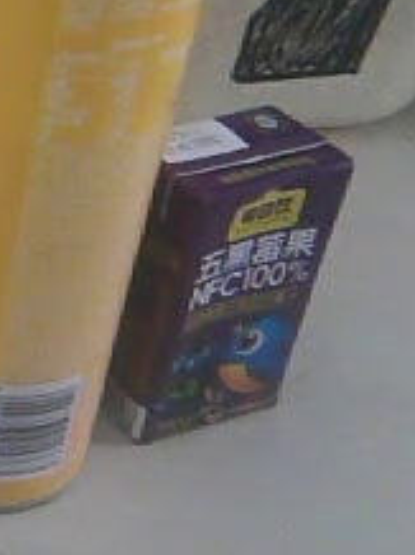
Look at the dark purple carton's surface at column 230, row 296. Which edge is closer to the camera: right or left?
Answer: left
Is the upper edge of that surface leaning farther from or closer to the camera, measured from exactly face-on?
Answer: closer
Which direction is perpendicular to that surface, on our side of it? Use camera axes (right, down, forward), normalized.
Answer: (0.60, 0.61, -0.52)
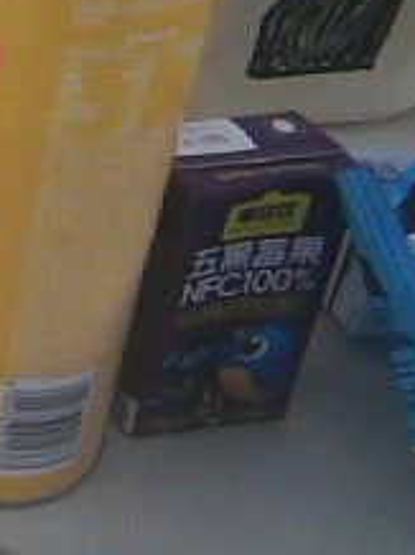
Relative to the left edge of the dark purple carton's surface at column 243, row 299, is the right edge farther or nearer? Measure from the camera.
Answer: farther
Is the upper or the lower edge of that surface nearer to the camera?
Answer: upper
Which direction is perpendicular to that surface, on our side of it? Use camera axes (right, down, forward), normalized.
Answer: (0.47, 0.65, -0.60)
